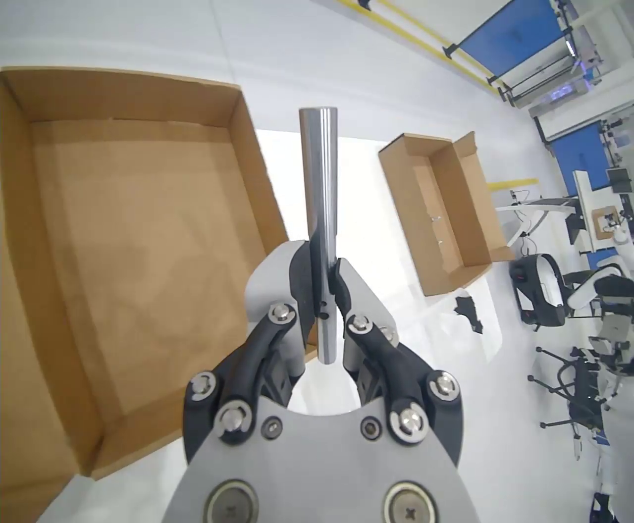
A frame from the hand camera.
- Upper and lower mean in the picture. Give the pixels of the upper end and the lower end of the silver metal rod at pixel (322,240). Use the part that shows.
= (318,107) and (326,363)
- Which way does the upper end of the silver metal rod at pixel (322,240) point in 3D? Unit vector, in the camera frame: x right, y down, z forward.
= [-0.04, -0.88, -0.47]
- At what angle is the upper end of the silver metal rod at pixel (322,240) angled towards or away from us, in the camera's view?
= towards us by 30°
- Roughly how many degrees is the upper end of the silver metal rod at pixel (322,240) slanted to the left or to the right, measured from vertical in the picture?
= to the left by 2°
